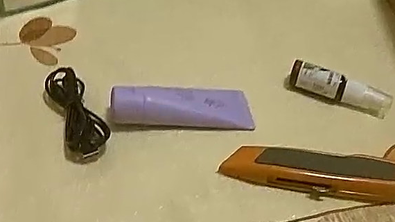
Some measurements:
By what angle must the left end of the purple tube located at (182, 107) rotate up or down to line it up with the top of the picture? Turn it 3 degrees down
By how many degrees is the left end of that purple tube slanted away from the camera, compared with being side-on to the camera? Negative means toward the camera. -17
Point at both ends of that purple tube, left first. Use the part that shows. (109, 104) and (254, 112)
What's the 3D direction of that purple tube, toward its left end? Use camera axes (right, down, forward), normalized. [-0.95, -0.05, -0.31]
